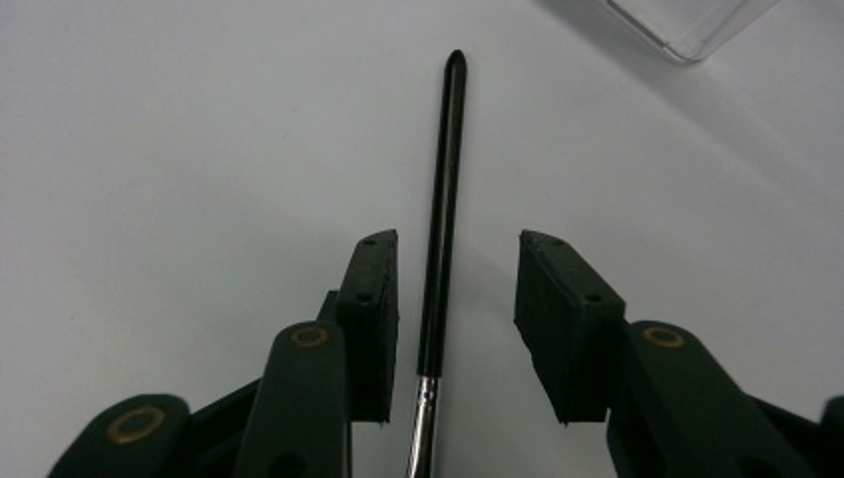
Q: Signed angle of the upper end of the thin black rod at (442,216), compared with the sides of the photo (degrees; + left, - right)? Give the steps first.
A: Ends: upper (457,50); lower (428,376)
Result: -5
